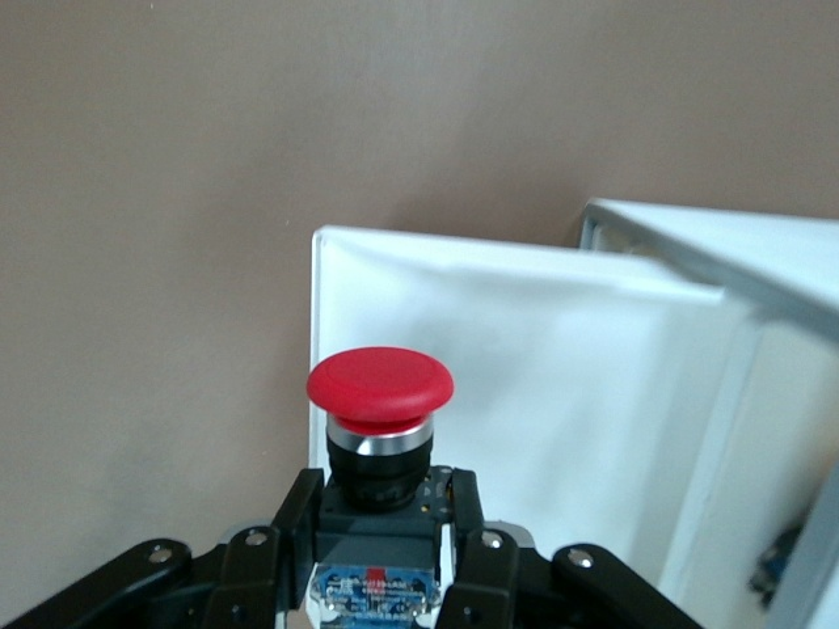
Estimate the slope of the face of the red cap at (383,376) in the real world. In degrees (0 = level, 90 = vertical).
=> 89°
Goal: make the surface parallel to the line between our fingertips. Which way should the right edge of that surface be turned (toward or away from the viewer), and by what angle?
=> turn it 4° toward the viewer
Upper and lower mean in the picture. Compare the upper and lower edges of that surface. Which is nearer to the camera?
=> lower
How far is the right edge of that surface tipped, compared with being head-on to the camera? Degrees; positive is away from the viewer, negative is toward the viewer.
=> 3
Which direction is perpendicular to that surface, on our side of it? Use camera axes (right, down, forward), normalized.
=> [0.06, -0.93, -0.37]
